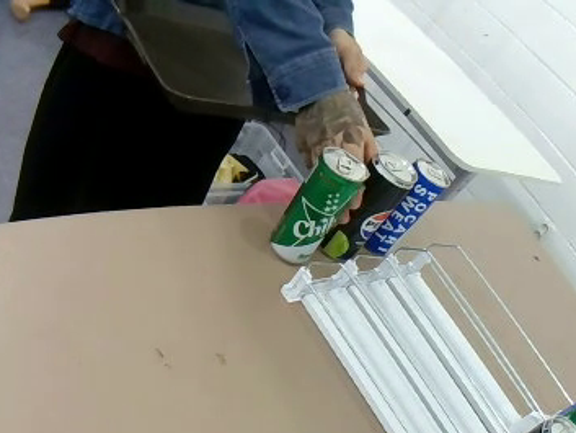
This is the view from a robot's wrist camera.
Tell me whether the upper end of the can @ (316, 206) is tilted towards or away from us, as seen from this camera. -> towards
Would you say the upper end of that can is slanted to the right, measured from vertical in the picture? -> yep
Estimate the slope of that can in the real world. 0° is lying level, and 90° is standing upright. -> 86 degrees
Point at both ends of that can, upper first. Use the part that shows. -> (350, 154) and (283, 259)
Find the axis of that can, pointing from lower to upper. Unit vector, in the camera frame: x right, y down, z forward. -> [0.43, -0.72, -0.55]
